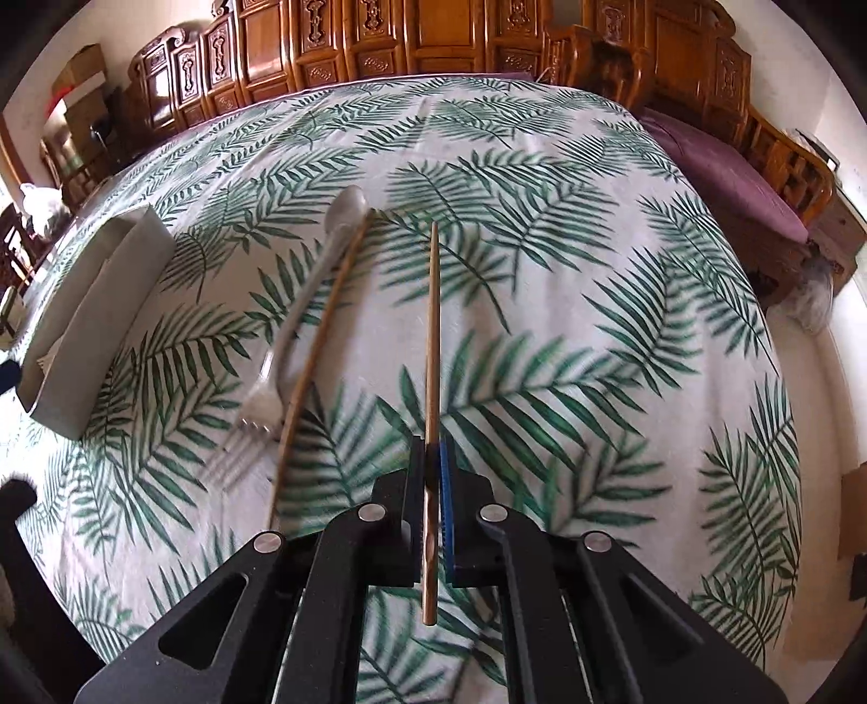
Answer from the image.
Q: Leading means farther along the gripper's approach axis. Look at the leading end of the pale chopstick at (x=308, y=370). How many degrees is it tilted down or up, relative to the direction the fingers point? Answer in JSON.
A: {"direction": "up", "degrees": 48}
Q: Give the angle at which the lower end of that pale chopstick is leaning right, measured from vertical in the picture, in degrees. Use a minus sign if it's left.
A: -18
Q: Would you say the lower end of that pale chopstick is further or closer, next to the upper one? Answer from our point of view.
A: Closer.
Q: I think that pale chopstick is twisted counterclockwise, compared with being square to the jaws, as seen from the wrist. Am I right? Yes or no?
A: No.
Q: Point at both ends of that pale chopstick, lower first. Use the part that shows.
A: (x=267, y=528) and (x=368, y=216)
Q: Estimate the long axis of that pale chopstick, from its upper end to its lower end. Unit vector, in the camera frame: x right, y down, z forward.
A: x=-0.14, y=0.86, z=-0.49
